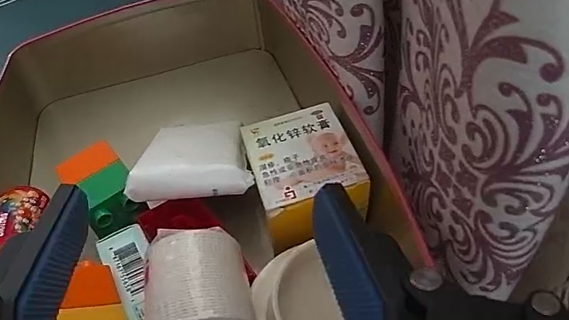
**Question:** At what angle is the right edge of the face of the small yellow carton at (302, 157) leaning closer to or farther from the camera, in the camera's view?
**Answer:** 4 degrees closer to the camera

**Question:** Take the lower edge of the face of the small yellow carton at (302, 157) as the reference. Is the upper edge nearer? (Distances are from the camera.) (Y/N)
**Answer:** N

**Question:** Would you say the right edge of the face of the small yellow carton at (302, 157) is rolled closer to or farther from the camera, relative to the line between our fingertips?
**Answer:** closer to the camera

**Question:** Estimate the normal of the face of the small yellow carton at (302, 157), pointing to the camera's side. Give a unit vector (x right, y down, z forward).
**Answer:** [-0.08, -0.63, -0.77]

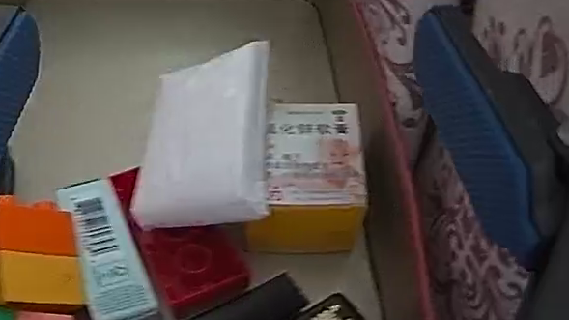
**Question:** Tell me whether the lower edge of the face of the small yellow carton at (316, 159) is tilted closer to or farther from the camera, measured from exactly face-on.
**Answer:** closer to the camera

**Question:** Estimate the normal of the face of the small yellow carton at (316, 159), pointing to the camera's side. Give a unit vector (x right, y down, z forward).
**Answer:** [0.07, -0.54, -0.84]

